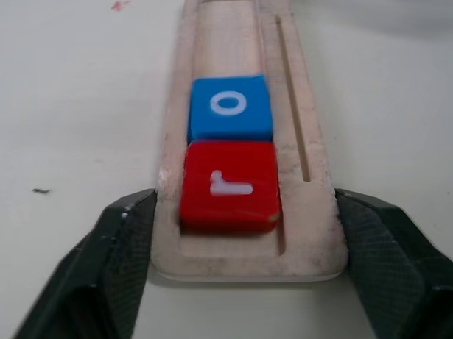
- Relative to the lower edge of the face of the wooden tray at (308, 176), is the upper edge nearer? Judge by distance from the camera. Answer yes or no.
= no
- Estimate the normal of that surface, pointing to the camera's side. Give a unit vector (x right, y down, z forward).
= (-0.02, -0.54, -0.84)
